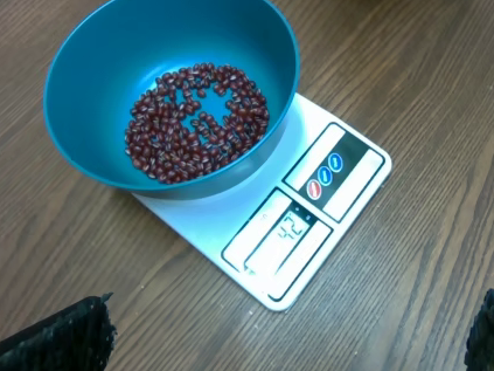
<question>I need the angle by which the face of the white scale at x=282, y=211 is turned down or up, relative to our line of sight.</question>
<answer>Up by 16°</answer>
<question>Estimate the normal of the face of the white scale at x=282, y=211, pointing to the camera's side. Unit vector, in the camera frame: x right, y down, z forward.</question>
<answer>(-0.10, -0.33, -0.94)</answer>
